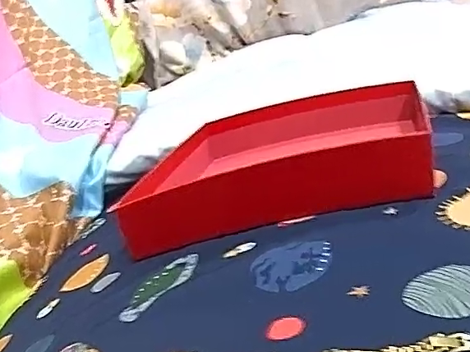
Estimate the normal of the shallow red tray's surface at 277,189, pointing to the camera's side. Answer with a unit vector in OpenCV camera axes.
(-0.22, 0.37, -0.90)

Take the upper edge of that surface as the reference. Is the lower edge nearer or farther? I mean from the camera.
Farther

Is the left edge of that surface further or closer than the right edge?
Further

